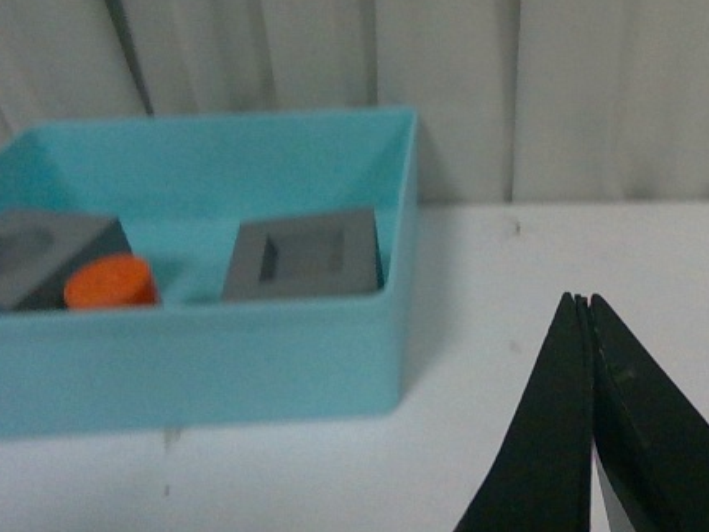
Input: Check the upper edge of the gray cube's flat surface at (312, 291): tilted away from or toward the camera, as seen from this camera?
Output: away from the camera
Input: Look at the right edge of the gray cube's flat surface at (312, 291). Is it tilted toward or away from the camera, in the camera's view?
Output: toward the camera
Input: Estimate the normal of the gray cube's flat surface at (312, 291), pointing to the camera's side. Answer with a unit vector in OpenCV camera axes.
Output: (-0.12, -0.78, -0.61)
